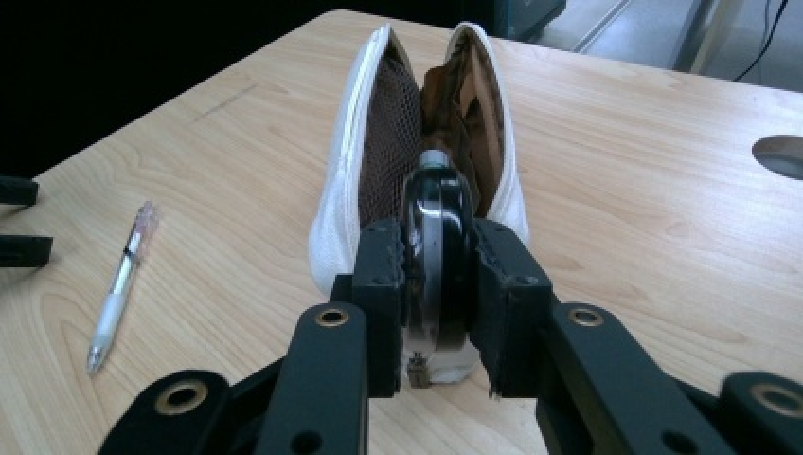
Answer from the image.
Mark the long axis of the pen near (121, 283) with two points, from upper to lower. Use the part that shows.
(151, 202) and (88, 374)
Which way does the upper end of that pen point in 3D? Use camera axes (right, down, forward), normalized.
(-0.17, -0.71, 0.69)
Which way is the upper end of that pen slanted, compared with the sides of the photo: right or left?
right
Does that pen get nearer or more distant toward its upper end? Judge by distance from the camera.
more distant
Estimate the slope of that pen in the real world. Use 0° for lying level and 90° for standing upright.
1°
